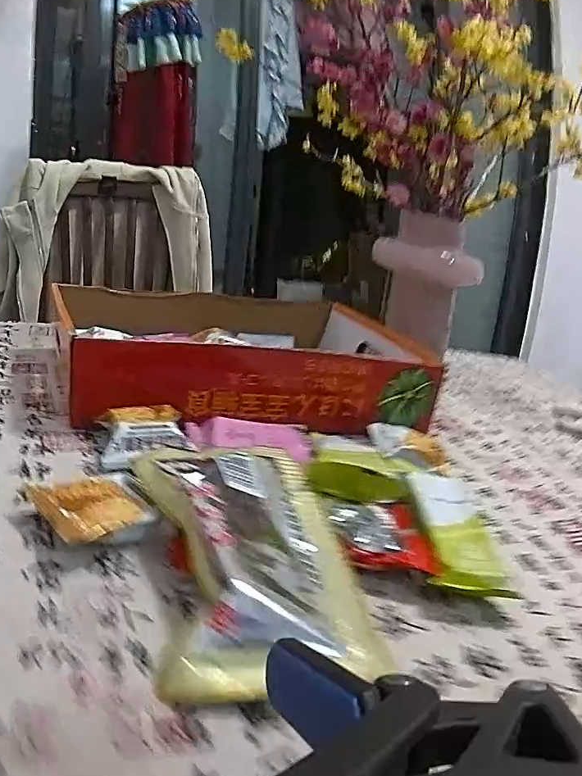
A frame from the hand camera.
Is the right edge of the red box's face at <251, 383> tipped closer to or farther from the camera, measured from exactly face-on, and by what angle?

21 degrees farther

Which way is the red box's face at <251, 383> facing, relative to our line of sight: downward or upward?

down

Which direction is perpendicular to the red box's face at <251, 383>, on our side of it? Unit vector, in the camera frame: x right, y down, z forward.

(0.39, 0.37, -0.84)

